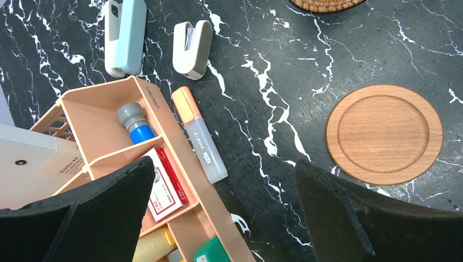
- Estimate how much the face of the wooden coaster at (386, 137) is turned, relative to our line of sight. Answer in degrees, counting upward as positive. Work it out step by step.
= Normal (right, down, forward): x=-0.34, y=-0.07, z=-0.94
Result: 2
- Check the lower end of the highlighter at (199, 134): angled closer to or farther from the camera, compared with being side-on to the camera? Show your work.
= Ends: lower (219, 180); upper (178, 88)
Axis, upper to lower (right, down, forward): x=0.42, y=0.89, z=-0.19
Result: Closer.
